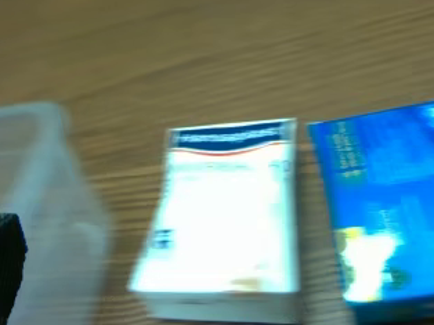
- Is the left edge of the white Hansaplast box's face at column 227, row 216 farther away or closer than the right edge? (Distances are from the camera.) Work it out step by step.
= Normal (right, down, forward): (-0.25, -0.57, -0.79)
Result: farther away
